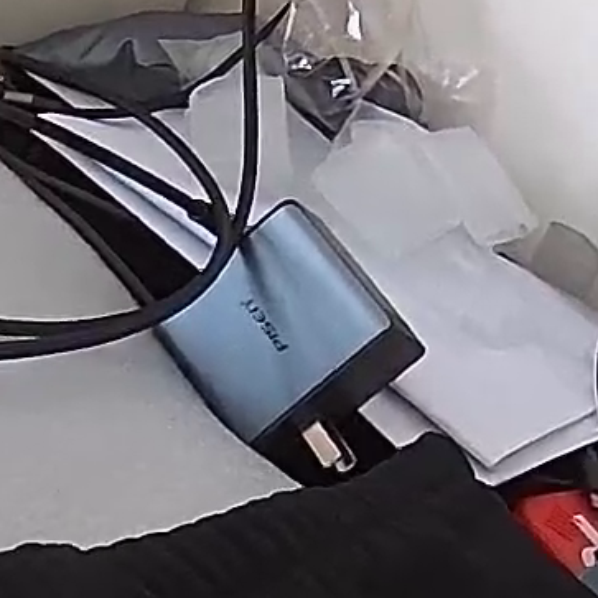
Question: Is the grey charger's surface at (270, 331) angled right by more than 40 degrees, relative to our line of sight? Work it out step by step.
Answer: Normal (right, down, forward): (-0.31, -0.25, -0.92)
Result: No

